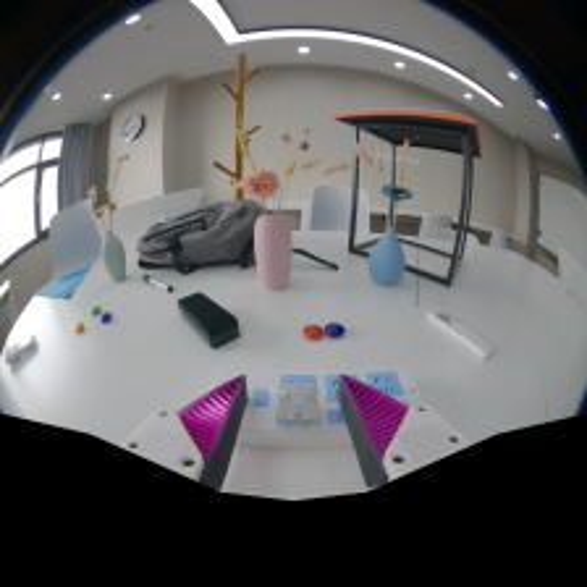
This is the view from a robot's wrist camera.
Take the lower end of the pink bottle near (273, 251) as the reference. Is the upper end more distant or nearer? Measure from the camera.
nearer

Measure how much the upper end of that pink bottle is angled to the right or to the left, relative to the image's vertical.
3 degrees to the left

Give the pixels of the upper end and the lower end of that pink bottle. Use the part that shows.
(271, 213) and (275, 289)

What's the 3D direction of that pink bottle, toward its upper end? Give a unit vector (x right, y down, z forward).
[-0.03, -0.90, -0.44]

